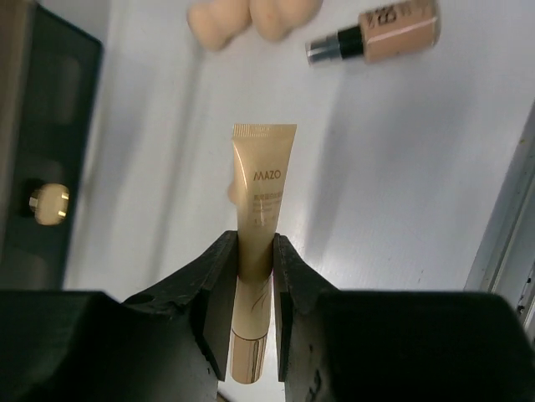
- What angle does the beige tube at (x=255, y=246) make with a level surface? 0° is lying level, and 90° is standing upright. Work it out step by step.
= Ends: lower (x=246, y=383); upper (x=263, y=122)
Axis, upper to lower (right, down, forward): [-0.07, 0.95, 0.29]
Up: [-0.25, 0.04, -0.97]
Result: 13°
